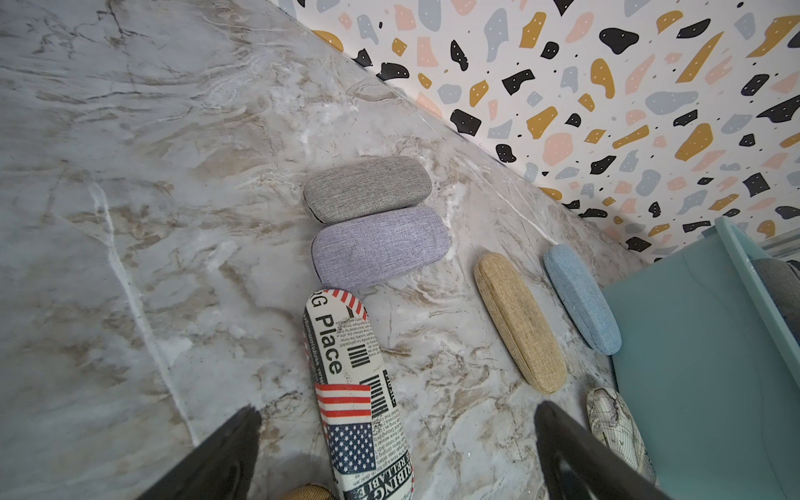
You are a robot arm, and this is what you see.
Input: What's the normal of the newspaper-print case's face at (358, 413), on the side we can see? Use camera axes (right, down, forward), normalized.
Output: [0.63, -0.45, -0.64]
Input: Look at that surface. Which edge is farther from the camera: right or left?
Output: right
